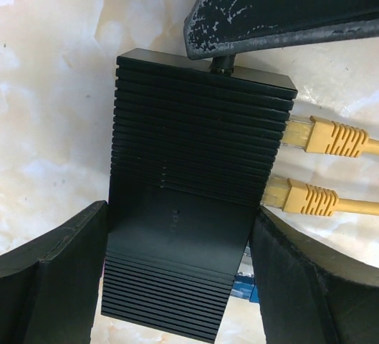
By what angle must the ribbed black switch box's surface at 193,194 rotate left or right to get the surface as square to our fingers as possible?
turn it 9° right
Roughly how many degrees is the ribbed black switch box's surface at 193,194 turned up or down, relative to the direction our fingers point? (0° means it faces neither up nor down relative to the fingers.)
24° up
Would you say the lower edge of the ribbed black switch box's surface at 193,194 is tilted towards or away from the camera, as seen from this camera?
away
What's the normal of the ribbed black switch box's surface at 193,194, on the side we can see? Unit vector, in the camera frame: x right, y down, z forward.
x=-0.11, y=0.43, z=-0.90
